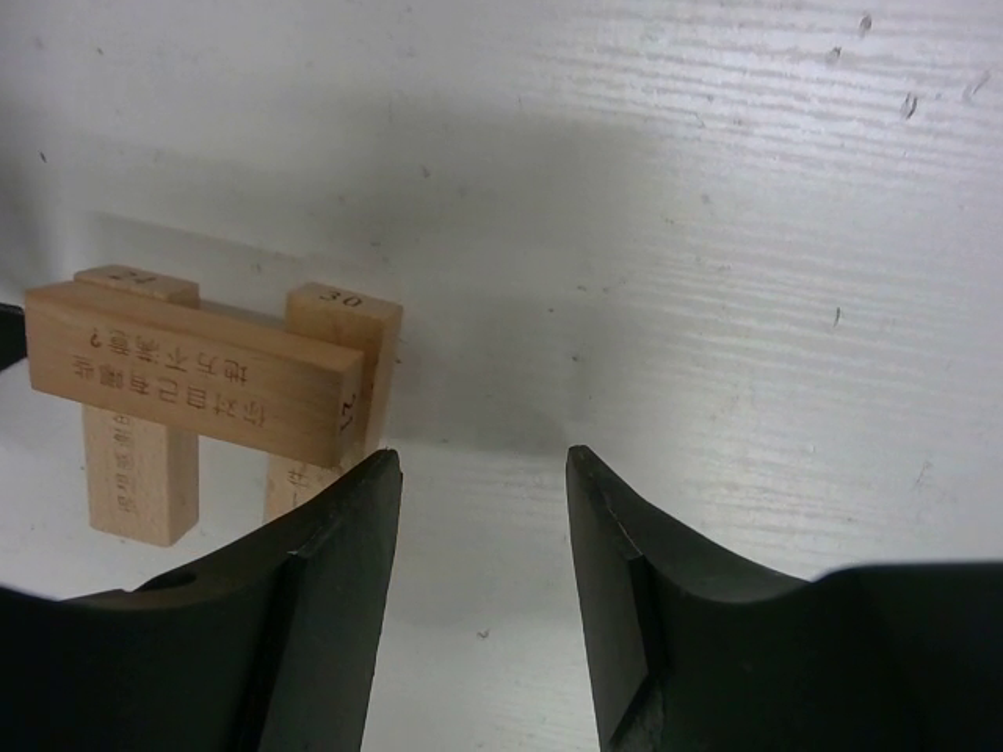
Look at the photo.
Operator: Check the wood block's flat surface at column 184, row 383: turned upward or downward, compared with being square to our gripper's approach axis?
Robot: upward
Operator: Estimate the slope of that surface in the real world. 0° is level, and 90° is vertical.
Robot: 1°
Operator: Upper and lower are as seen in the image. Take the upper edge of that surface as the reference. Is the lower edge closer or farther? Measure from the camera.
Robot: farther
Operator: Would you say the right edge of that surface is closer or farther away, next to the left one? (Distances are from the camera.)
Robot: closer
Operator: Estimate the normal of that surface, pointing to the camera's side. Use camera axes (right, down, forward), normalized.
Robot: (-0.13, 0.31, -0.94)
